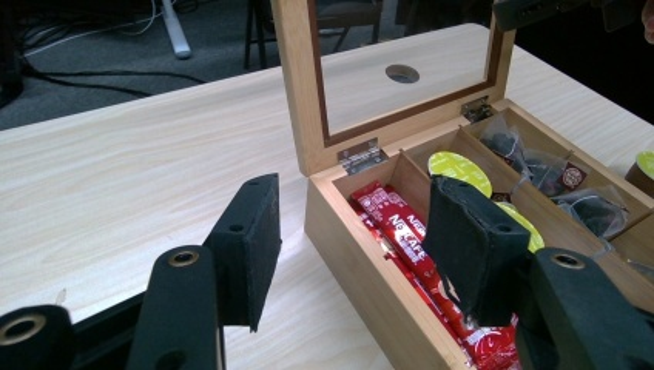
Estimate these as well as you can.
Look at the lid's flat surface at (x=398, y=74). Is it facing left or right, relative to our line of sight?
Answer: Right.
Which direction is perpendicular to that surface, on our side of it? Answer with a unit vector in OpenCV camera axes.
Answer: x=0.50, y=0.27, z=-0.82
